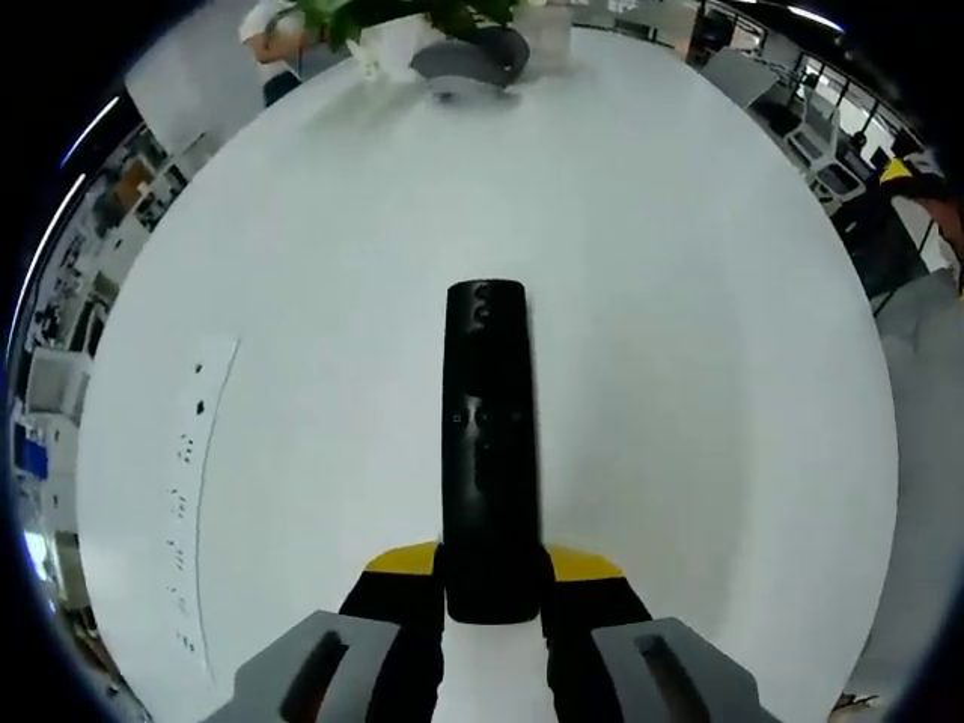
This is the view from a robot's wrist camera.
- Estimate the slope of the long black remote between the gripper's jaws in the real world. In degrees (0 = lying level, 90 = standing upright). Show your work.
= Ends: lower (494, 623); upper (489, 280)
Axis, upper to lower (right, down, forward): [0.00, 0.93, -0.36]
Up: [-0.10, -0.37, -0.92]
Result: 1°
